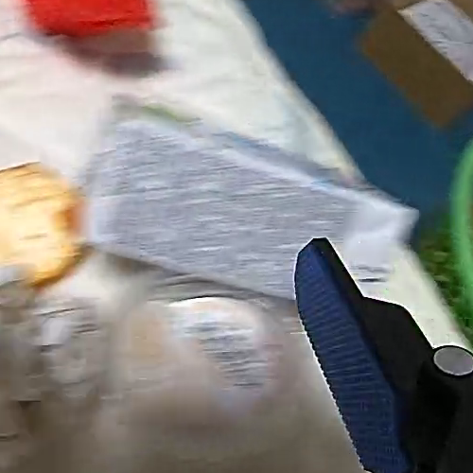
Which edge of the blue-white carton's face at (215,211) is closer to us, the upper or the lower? the upper edge
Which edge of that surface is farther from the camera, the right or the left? the right edge
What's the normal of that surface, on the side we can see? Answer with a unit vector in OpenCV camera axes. x=0.28, y=0.37, z=-0.88
